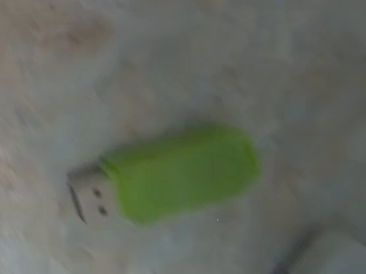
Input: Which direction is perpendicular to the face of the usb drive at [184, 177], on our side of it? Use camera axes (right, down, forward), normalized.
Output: x=0.59, y=0.45, z=-0.67
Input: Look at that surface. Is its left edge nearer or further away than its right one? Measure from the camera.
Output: nearer
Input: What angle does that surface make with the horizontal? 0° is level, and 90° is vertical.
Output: 3 degrees
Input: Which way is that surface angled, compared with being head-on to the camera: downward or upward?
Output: down
